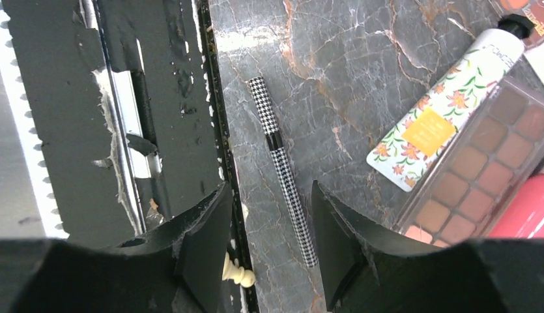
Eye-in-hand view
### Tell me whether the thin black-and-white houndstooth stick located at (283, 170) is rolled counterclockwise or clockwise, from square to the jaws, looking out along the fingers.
counterclockwise

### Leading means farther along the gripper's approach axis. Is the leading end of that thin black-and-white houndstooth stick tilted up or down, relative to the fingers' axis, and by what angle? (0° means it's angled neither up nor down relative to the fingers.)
45 degrees up

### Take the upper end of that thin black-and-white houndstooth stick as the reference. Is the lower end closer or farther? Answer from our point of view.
farther

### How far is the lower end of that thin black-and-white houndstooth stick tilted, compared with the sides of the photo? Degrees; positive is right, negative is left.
17

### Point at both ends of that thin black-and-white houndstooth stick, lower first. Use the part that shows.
(312, 266) and (256, 77)

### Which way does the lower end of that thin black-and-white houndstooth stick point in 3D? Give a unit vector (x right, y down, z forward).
x=0.29, y=0.95, z=0.09

